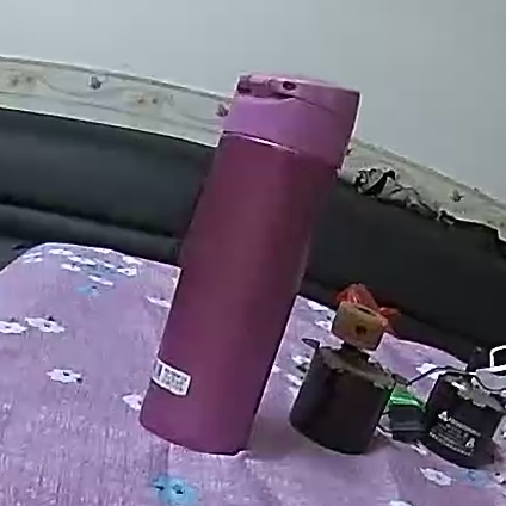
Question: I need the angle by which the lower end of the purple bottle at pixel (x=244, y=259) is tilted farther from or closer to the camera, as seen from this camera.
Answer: 5° farther from the camera

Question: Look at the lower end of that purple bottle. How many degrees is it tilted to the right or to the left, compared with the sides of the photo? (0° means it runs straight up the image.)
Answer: 15° to the left

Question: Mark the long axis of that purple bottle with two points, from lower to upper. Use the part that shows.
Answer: (x=193, y=451) and (x=292, y=71)

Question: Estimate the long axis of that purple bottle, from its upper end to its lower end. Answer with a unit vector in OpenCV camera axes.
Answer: (-0.26, 0.96, 0.06)

